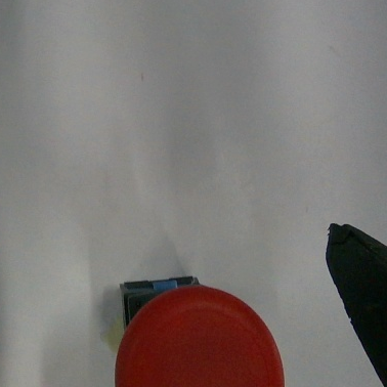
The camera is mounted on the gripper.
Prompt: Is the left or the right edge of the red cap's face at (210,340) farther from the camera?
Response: Right

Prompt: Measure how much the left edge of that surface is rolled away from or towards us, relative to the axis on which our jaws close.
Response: Towards by 16 degrees

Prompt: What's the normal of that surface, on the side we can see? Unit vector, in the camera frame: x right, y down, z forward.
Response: (0.41, -0.15, -0.90)

